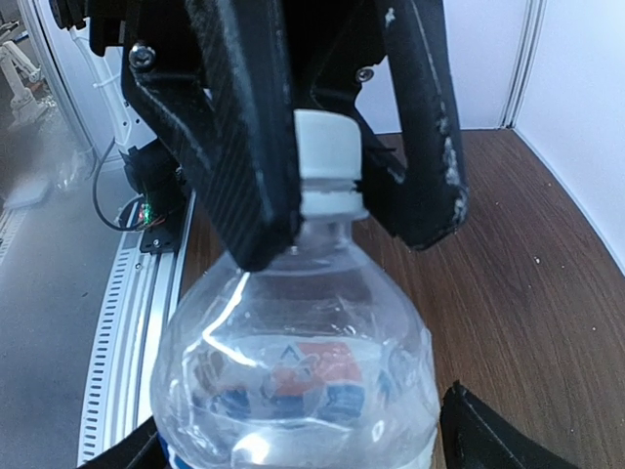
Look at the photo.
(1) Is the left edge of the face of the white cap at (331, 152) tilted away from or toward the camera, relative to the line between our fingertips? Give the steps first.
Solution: Normal (right, down, forward): [0.43, -0.03, -0.90]
Line between the fingertips: [1.00, -0.02, -0.03]
Result: toward
